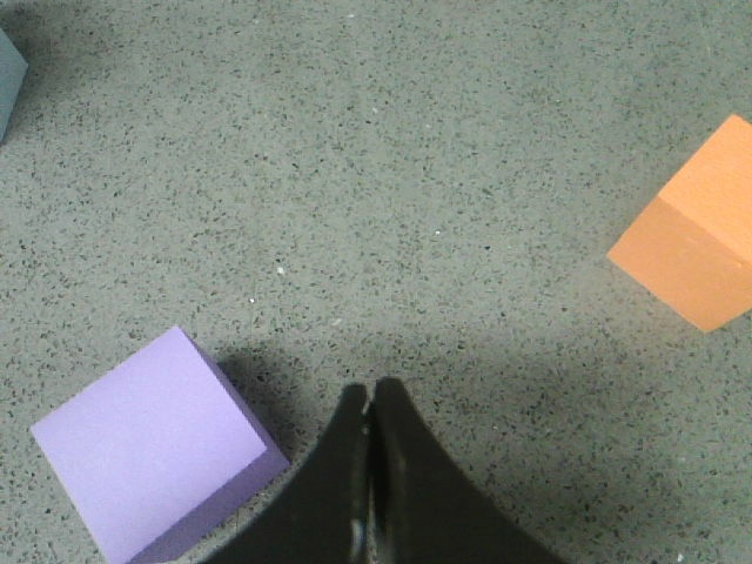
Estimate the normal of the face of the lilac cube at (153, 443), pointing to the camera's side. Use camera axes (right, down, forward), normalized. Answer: [0.01, -0.35, -0.93]
